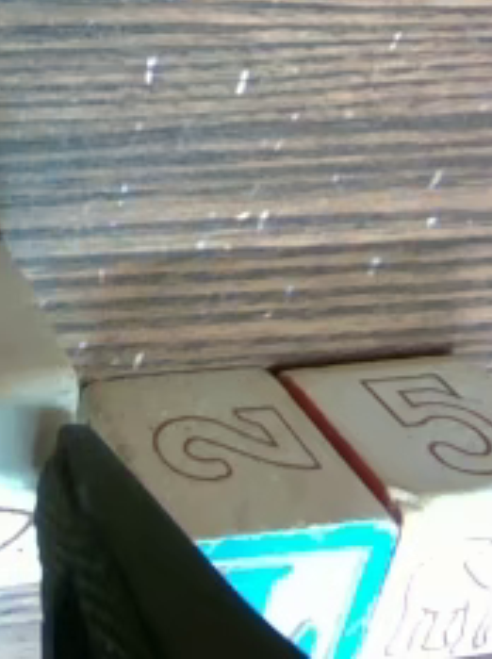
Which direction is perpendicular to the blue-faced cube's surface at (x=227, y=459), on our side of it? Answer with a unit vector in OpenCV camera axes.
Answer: [0.20, -0.81, -0.55]
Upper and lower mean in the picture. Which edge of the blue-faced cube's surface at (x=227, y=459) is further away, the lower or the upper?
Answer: The upper edge.
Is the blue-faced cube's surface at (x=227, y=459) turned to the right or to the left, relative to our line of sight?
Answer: To the right.
